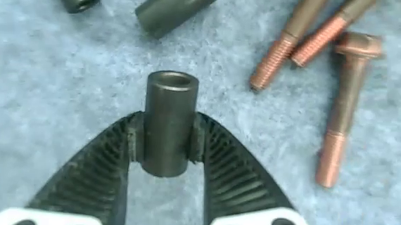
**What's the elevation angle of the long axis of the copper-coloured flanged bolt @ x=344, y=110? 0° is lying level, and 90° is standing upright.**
5°

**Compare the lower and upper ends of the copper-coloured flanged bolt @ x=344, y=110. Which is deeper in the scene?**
lower

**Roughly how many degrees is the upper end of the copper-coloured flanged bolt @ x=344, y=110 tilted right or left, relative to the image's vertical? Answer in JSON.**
{"direction": "right", "degrees": 14}

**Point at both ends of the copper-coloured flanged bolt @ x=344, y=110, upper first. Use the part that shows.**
x=363, y=34 and x=324, y=186

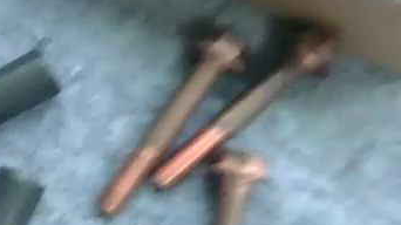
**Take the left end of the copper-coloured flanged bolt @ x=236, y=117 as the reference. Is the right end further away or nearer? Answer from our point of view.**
further away

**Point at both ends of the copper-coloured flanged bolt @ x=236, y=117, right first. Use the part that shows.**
x=328, y=41 and x=154, y=184

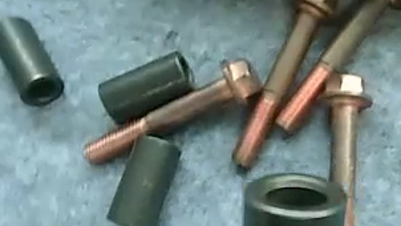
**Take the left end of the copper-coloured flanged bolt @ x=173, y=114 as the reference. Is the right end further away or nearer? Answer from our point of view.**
nearer

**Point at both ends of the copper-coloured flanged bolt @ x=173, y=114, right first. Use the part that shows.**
x=256, y=74 and x=85, y=156

